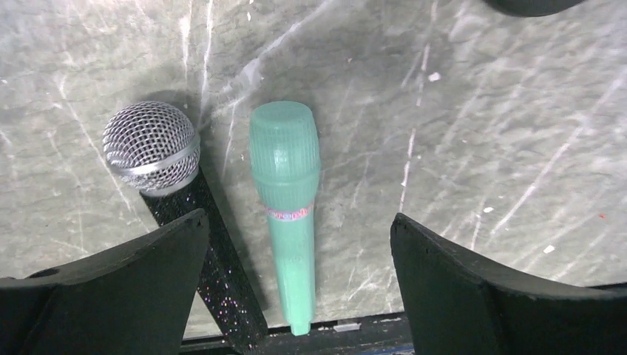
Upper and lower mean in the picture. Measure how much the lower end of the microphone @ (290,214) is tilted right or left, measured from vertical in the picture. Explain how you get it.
Ends: lower (298,335); upper (283,101)
Result: right by 4°
